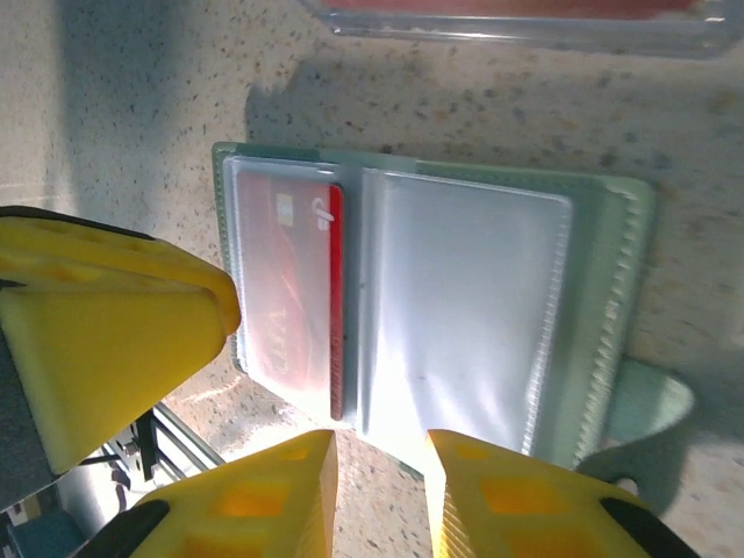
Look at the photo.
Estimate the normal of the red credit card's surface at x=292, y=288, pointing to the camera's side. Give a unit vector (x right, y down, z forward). [-0.65, 0.23, -0.73]
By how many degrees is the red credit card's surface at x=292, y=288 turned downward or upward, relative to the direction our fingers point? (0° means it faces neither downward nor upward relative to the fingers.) 9 degrees upward
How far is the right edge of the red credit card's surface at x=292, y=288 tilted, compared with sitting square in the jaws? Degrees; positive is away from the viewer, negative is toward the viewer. -40
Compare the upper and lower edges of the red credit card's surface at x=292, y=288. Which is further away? The lower edge
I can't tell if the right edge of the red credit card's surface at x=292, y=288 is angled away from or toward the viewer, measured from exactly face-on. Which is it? Toward the viewer
